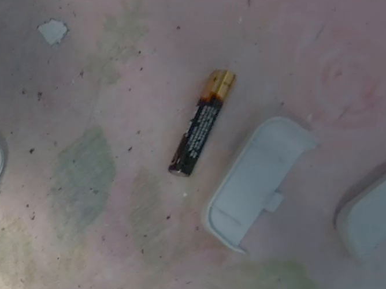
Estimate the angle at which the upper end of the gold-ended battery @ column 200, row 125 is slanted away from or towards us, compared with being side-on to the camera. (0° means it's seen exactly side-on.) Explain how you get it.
Ends: upper column 226, row 69; lower column 177, row 175
Axis, lower to upper (right, down, forward): (0.32, -0.91, 0.28)
Result: away by 18°
